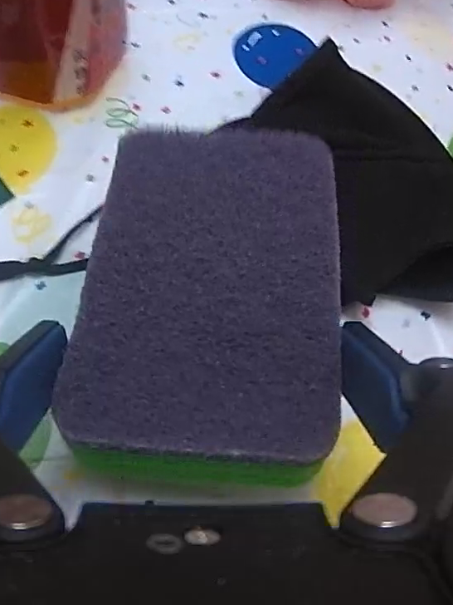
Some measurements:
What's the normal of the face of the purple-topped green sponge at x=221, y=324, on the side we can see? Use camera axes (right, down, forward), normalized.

[-0.01, -0.51, -0.86]

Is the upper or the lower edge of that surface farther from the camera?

upper

